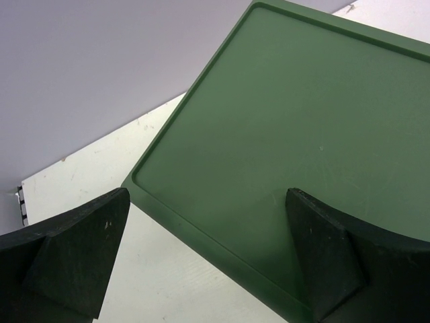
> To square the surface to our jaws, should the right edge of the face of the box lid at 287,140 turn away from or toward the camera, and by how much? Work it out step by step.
Normal (right, down, forward): [-0.21, -0.31, -0.93]
Line between the fingertips: [1.00, -0.01, -0.01]
Result: turn it 11° away from the camera
